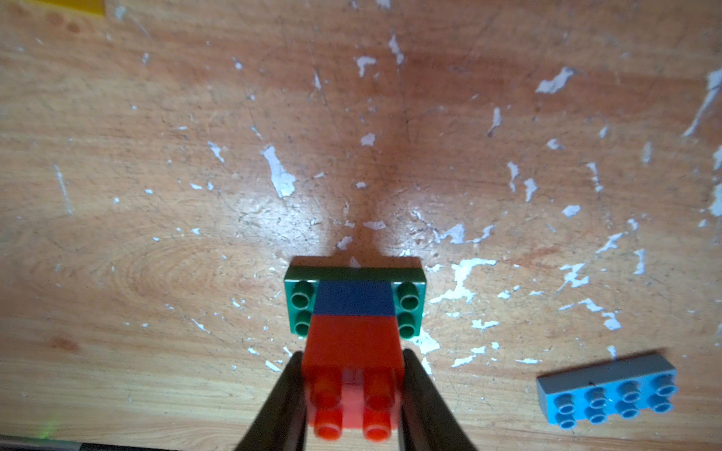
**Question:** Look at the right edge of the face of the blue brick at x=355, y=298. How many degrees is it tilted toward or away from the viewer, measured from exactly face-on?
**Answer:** 4° away

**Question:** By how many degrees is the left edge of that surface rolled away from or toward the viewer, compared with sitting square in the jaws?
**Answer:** 2° toward

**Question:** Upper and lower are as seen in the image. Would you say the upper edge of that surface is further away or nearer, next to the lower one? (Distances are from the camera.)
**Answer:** further away

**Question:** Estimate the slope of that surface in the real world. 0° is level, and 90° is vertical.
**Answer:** 83°

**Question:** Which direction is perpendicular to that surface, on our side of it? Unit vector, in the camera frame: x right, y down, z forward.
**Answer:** [0.04, -0.92, -0.38]

